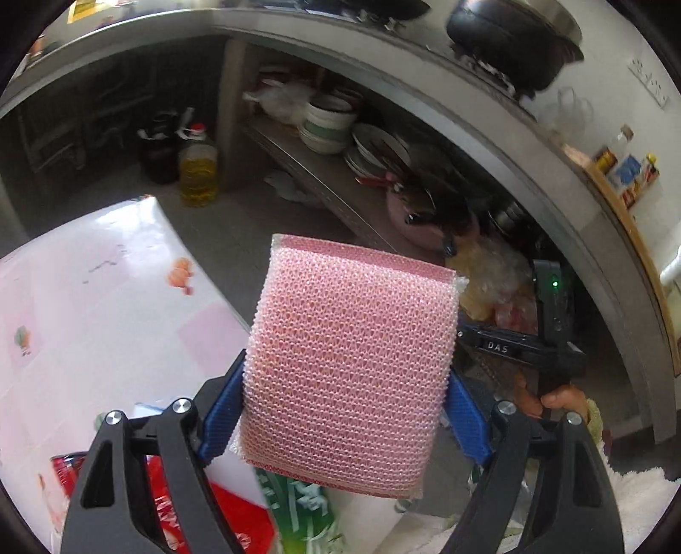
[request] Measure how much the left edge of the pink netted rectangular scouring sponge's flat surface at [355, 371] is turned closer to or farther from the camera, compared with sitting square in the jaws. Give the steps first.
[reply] Normal (right, down, forward): [-0.03, -0.25, -0.97]
Line between the fingertips: [1.00, 0.01, 0.01]
Result: Farther from the camera by 2 deg.
